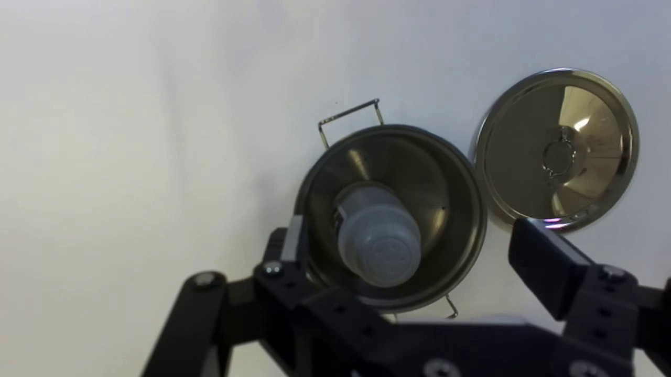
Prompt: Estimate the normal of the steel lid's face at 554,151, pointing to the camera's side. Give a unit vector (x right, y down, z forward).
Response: x=0.02, y=0.18, z=-0.98

